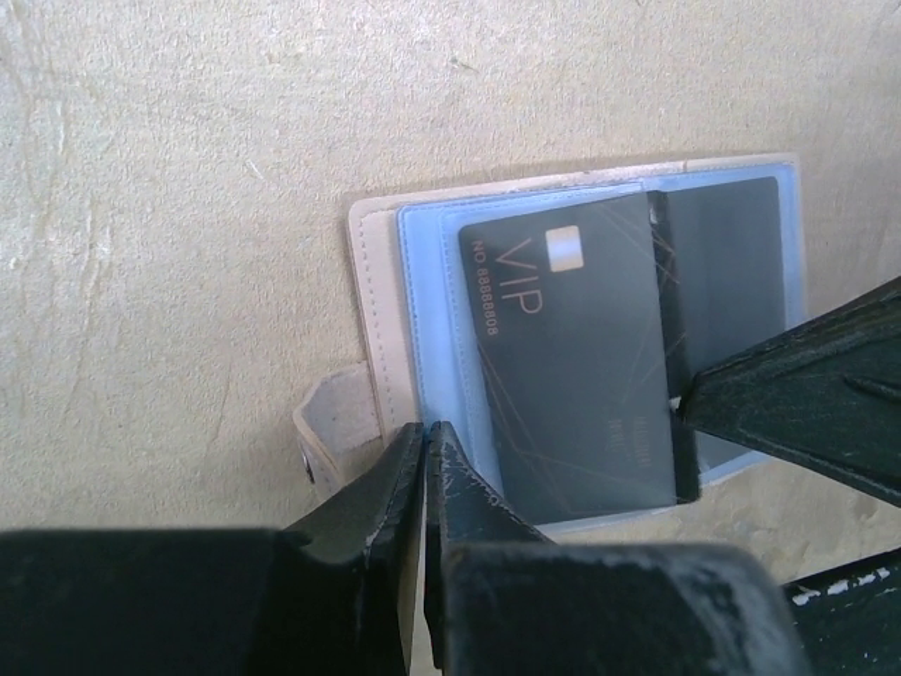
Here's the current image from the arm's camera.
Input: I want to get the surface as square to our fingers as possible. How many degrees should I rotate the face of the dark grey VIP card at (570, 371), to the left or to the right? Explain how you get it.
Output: Normal (right, down, forward): x=0.14, y=0.08, z=-0.99
Fingers: x=0.00, y=-0.73, z=0.68
Result: turn it to the left by 11 degrees
